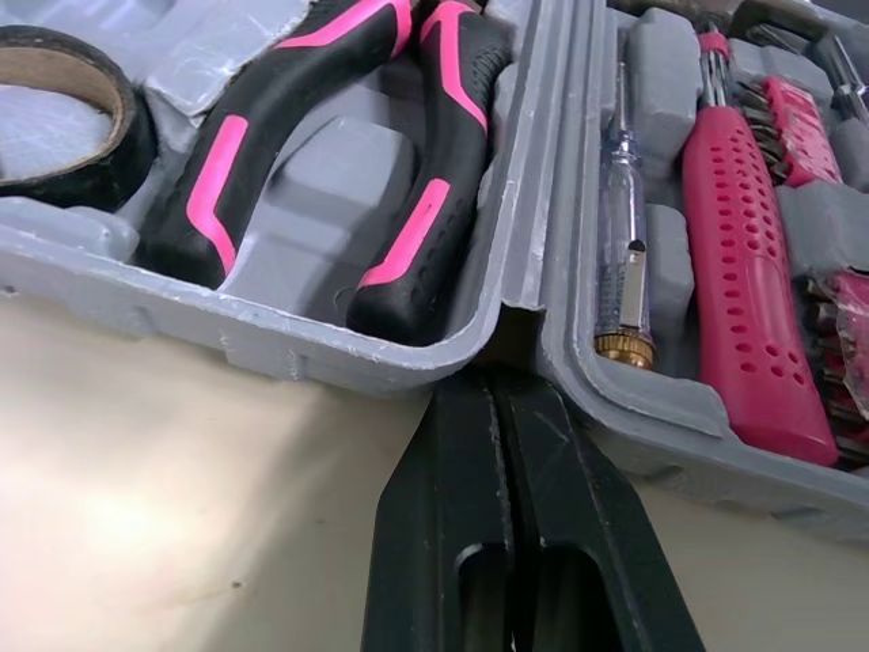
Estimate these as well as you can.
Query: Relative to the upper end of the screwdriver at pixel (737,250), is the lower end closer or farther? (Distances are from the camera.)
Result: closer
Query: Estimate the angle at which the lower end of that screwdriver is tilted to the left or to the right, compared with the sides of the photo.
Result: to the right by 9°
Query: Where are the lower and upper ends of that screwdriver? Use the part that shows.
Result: (770,466) and (702,27)
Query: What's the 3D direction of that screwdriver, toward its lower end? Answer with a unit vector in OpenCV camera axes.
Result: x=-0.21, y=0.80, z=-0.56
